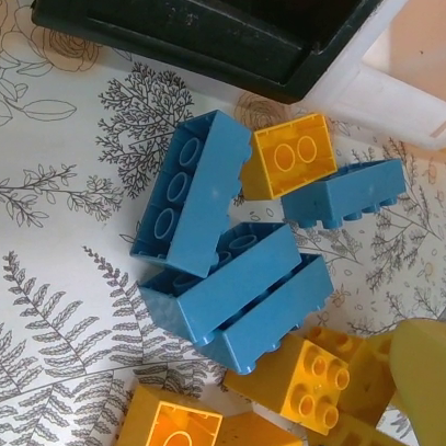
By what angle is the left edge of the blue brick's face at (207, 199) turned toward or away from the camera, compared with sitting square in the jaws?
toward by 30°
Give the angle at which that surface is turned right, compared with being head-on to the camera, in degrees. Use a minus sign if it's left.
34
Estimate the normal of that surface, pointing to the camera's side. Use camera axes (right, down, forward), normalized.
[0.58, 0.00, -0.81]
